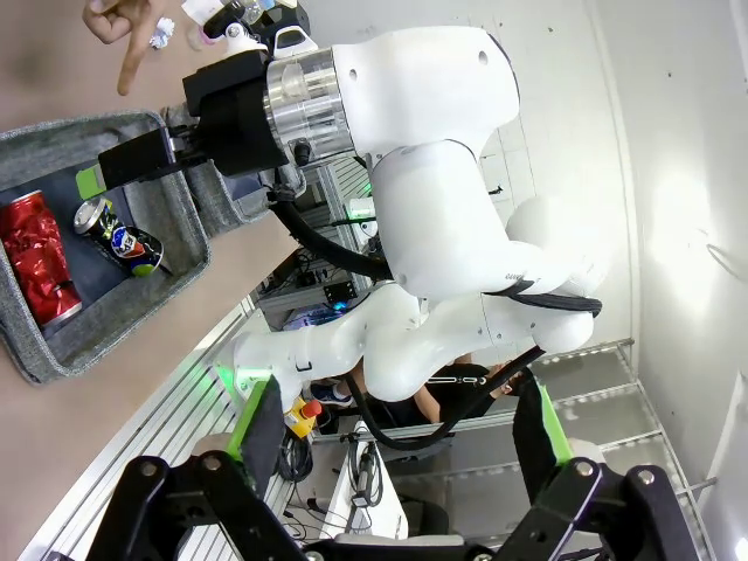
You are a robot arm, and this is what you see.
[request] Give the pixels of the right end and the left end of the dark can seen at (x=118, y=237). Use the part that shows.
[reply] (x=157, y=267) and (x=80, y=206)
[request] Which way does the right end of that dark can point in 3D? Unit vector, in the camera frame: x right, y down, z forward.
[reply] [0.32, 0.46, 0.83]
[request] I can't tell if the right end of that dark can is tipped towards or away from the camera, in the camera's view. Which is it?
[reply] Away from the camera
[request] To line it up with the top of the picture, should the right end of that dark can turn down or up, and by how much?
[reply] Turn it 38 deg up
